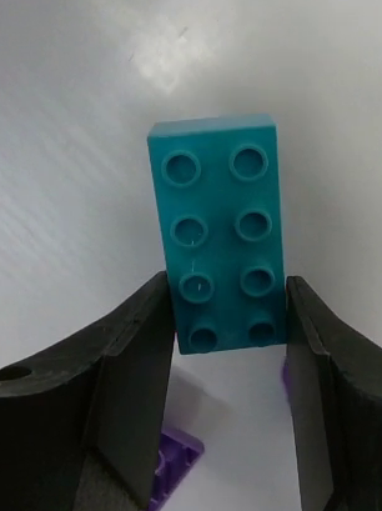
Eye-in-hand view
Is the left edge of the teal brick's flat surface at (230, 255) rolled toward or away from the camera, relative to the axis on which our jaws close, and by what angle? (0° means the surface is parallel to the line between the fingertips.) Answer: Toward by 5 degrees
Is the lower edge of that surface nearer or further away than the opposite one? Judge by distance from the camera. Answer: Further away
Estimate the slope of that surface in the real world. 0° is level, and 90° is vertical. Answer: 7 degrees
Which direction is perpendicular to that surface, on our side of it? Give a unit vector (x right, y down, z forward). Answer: [-0.03, 0.41, -0.91]
